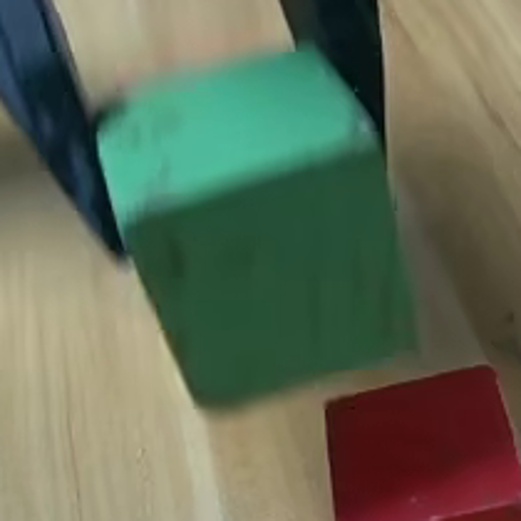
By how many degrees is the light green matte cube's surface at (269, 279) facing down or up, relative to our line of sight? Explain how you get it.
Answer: Normal (right, down, forward): x=0.12, y=0.48, z=-0.87
Result: 30 degrees down
